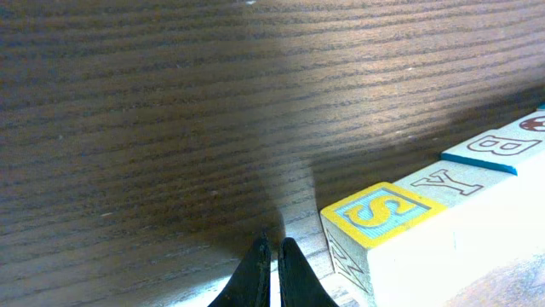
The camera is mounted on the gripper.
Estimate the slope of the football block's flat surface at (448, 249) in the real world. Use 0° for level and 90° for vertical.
4°
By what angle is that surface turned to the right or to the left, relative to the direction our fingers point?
18° right
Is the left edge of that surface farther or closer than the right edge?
closer
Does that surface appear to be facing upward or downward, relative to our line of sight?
down
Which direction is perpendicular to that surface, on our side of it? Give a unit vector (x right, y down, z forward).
x=0.30, y=0.23, z=-0.92
